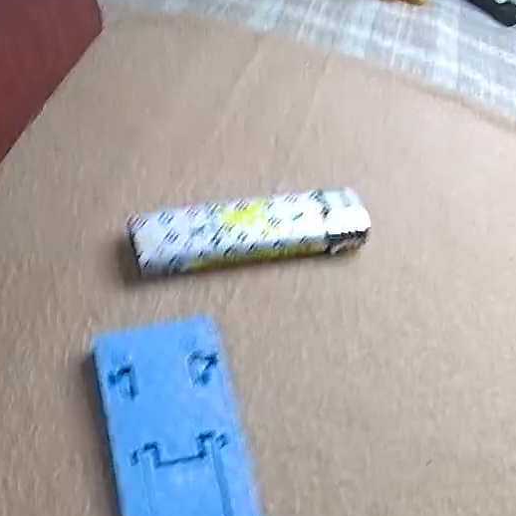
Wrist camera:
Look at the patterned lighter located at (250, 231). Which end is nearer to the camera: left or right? the left end
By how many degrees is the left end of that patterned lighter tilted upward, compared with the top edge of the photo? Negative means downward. -7
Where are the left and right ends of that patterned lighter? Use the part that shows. (129, 249) and (370, 218)
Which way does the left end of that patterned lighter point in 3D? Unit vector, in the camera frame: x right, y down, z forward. (-0.96, 0.14, -0.25)
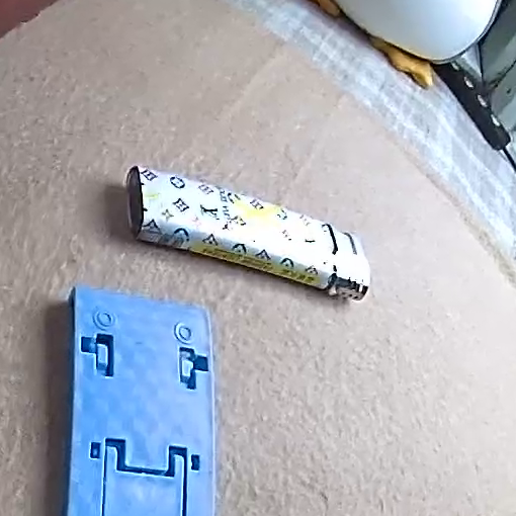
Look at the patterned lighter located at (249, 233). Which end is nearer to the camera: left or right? the left end
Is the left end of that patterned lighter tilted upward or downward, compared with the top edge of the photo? up
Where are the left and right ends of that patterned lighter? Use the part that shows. (122, 198) and (371, 278)
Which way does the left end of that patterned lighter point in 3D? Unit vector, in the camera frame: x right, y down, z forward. (-0.84, -0.22, -0.49)
